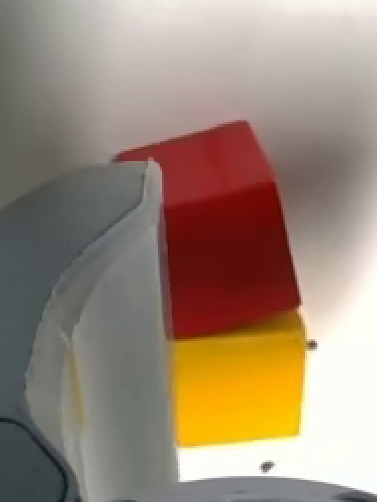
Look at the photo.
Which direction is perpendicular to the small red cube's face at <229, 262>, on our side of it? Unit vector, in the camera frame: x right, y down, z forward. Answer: (0.12, 0.46, -0.88)
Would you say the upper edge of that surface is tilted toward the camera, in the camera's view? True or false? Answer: true
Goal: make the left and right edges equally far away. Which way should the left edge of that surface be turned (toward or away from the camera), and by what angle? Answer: turn it away from the camera by 11°
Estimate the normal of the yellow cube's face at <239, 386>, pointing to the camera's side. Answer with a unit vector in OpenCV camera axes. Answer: (0.15, 0.50, -0.85)
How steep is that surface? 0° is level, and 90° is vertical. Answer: 2°
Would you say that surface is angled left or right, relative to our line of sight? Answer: right
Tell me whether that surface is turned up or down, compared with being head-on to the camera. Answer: down
